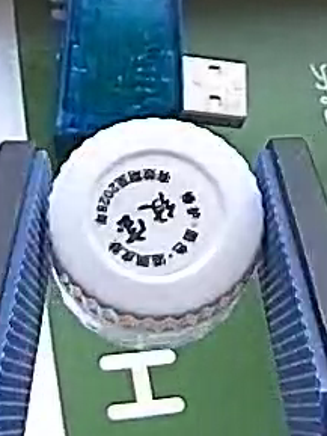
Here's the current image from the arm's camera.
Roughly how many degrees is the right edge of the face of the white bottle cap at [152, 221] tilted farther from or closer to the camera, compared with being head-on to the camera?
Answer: Farther from the camera by 4°.
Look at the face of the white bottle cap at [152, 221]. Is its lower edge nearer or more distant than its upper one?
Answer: Nearer.
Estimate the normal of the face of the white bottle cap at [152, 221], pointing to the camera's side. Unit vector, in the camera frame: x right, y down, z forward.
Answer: x=0.07, y=-0.21, z=-0.97
